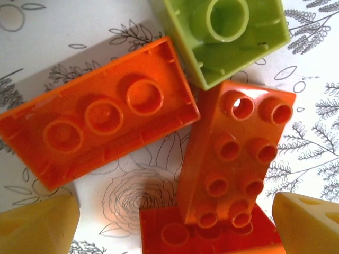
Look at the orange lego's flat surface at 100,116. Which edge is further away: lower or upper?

lower

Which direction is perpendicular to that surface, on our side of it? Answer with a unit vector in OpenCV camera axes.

[0.22, 0.40, -0.89]

